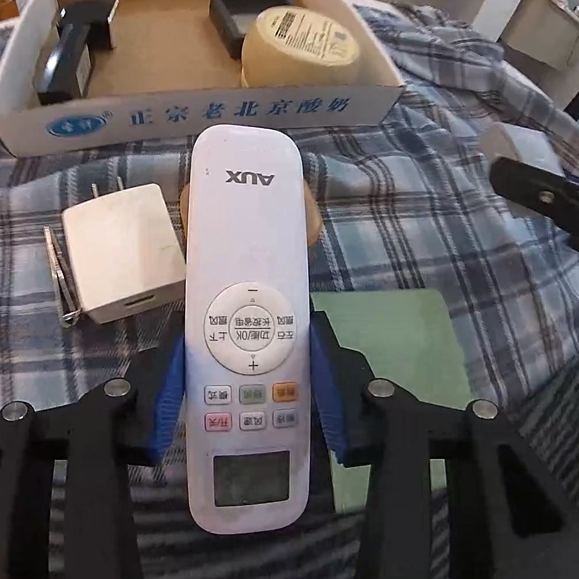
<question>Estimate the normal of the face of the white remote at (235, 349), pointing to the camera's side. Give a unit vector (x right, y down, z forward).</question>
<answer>x=0.26, y=-0.13, z=-0.96</answer>
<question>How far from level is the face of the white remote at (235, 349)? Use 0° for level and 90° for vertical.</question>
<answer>13 degrees</answer>
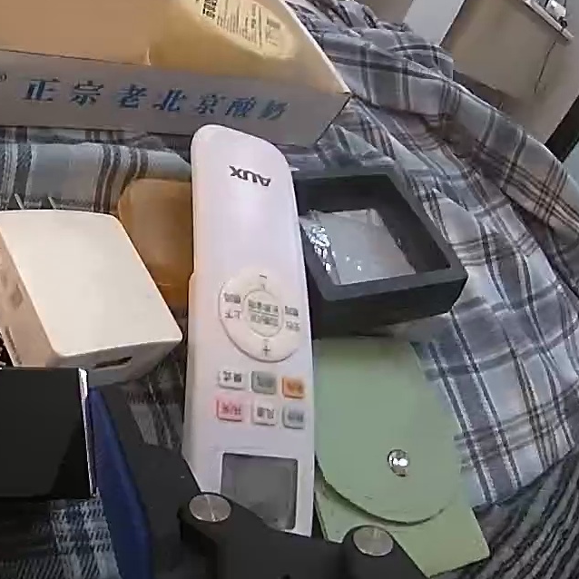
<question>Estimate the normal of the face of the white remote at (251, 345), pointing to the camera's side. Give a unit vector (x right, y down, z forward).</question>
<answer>x=0.55, y=-0.42, z=-0.72</answer>
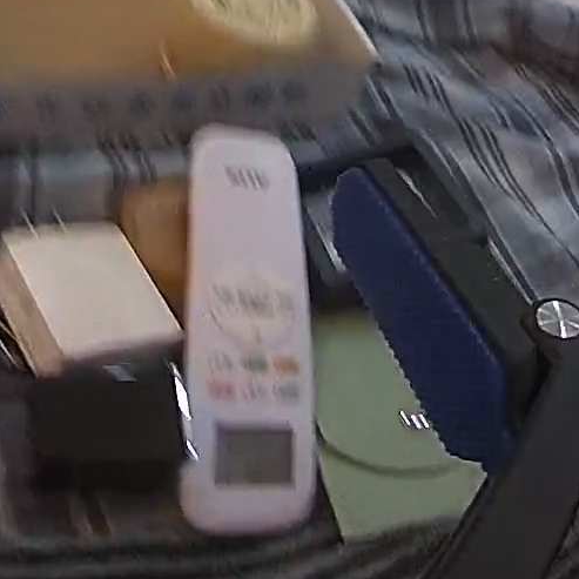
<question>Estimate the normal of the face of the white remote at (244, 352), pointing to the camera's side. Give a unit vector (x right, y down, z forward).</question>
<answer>x=0.37, y=-0.43, z=-0.82</answer>
